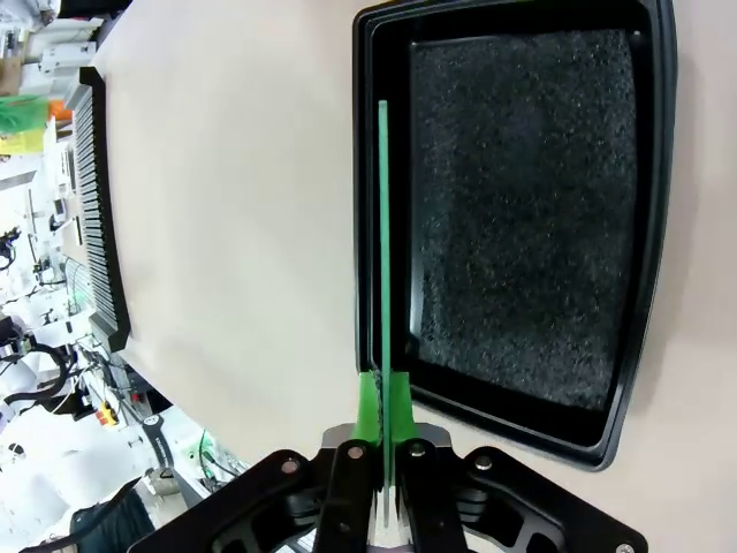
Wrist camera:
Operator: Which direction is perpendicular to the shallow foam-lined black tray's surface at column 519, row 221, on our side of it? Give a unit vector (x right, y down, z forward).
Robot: [-0.68, 0.19, -0.70]
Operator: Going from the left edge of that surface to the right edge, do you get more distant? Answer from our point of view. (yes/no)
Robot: no
